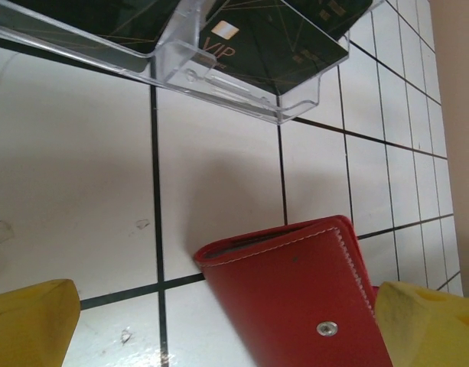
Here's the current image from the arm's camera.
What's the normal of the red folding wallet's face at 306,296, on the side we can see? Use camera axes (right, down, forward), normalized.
(-0.20, 0.37, -0.91)
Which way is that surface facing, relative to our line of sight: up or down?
down
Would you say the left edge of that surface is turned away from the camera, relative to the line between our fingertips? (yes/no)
yes
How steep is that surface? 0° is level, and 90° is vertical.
62 degrees
